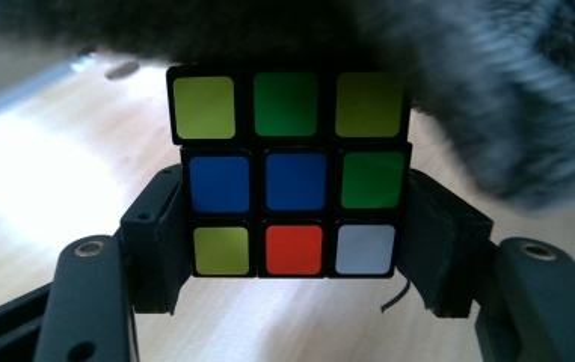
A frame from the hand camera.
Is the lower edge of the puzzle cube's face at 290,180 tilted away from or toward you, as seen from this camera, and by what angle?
17 deg away from me
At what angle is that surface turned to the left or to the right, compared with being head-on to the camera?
2 deg to the right
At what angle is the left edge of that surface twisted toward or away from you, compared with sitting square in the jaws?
4 deg away from me
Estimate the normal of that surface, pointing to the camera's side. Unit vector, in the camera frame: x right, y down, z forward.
x=0.02, y=0.29, z=-0.96
